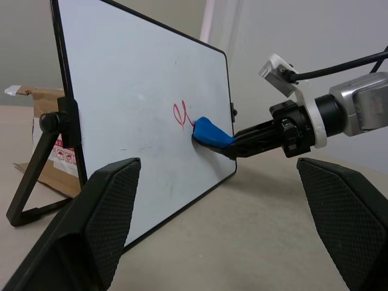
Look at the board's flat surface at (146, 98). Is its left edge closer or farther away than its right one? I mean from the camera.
Closer.
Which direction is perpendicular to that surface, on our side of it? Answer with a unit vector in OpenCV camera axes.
[0.84, -0.01, -0.54]
